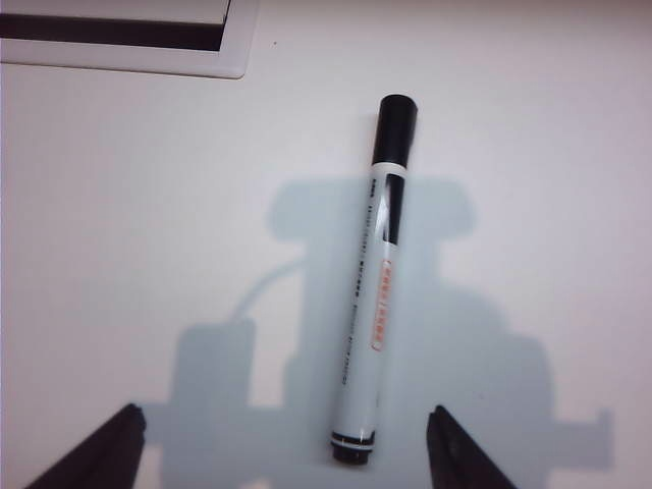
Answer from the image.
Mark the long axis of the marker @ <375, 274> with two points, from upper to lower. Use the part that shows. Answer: <398, 94> and <351, 464>
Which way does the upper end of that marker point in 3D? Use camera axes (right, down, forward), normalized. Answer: x=0.15, y=-0.97, z=0.21
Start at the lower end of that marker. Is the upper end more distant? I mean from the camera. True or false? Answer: true
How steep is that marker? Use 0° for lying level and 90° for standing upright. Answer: 1°
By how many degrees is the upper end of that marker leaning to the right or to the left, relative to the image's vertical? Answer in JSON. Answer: {"direction": "right", "degrees": 7}
